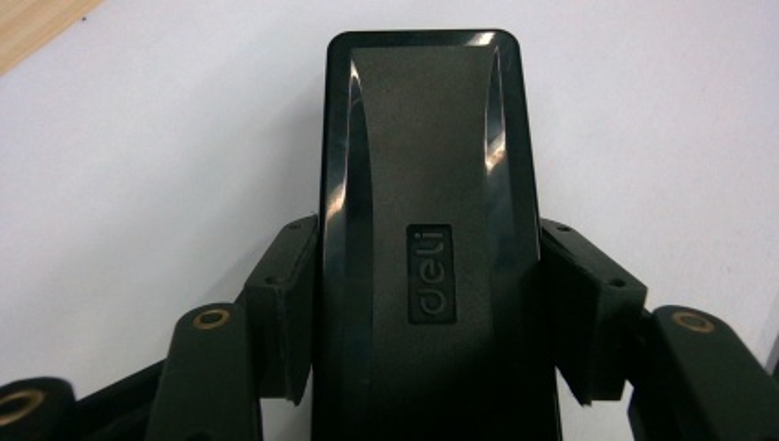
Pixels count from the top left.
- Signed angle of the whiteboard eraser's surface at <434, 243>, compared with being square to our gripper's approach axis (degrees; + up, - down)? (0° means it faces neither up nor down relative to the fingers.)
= 33
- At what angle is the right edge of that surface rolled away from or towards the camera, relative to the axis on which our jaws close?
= away by 1°
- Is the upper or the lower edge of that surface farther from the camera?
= upper
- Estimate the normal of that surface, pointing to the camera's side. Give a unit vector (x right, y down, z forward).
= (0.01, -0.28, -0.96)
